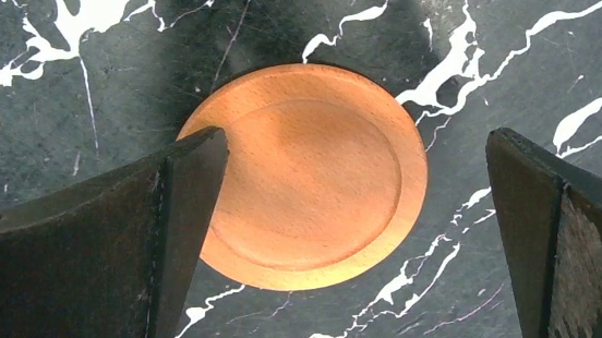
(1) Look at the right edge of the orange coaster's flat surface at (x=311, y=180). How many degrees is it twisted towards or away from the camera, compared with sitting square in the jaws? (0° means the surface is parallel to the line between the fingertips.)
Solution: away by 6 degrees
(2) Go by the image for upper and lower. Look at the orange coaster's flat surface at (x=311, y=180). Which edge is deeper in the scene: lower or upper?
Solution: lower
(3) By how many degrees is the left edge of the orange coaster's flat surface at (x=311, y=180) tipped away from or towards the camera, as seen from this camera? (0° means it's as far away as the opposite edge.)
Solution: 0 degrees
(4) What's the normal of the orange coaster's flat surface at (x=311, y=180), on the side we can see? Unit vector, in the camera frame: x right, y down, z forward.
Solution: (-0.02, 0.51, -0.86)
